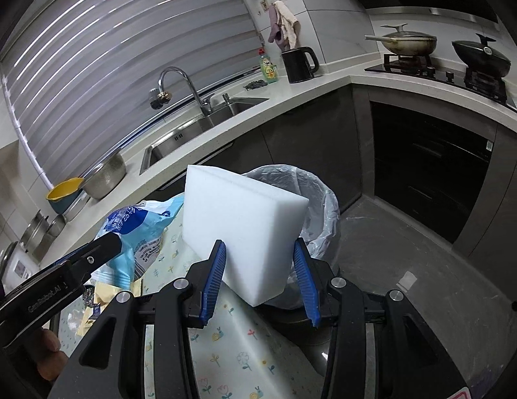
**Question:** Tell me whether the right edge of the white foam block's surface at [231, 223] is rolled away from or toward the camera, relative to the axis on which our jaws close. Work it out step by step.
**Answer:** Normal (right, down, forward): x=-0.69, y=0.01, z=-0.73
Line between the fingertips: x=1.00, y=0.00, z=0.00
Result: Toward

